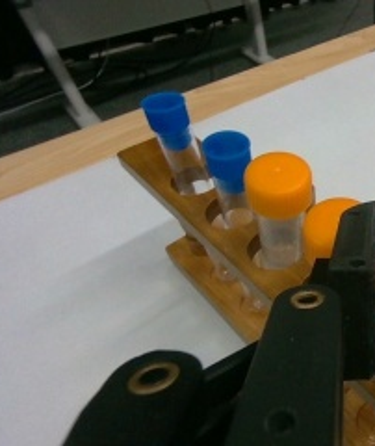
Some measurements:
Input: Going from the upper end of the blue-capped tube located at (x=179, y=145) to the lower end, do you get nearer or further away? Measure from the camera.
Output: Further away.
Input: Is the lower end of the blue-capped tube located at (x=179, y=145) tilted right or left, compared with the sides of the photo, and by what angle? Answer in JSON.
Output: {"direction": "right", "degrees": 22}
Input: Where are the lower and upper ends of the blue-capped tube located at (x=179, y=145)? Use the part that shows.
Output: (x=198, y=193) and (x=158, y=93)
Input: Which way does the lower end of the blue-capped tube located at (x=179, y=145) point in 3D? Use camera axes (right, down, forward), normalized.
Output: x=0.28, y=0.66, z=0.70
